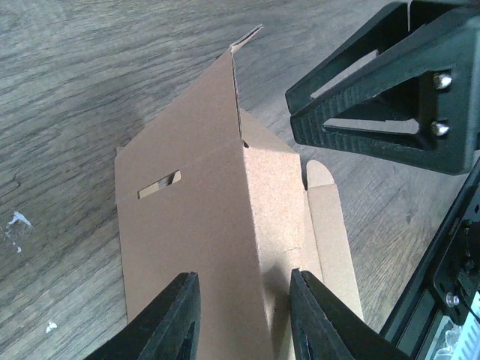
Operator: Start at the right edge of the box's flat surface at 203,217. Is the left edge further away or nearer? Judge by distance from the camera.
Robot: further away
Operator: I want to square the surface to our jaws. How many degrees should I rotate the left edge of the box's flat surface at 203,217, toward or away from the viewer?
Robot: turn it 49 degrees toward the viewer
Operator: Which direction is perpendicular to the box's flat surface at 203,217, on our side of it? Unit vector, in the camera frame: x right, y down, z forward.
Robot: (-0.77, -0.01, -0.64)
